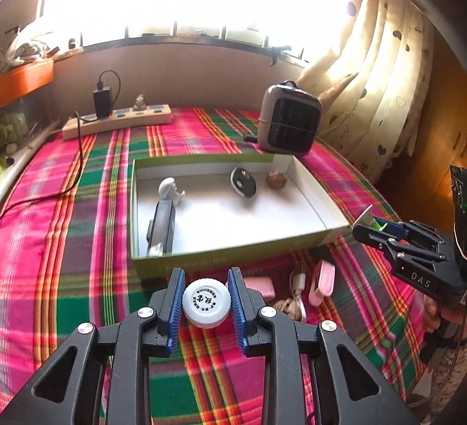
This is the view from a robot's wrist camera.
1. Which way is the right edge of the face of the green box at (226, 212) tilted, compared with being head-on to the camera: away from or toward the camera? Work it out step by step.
Normal (right, down, forward): x=0.21, y=-0.67, z=-0.71
Result: Away.
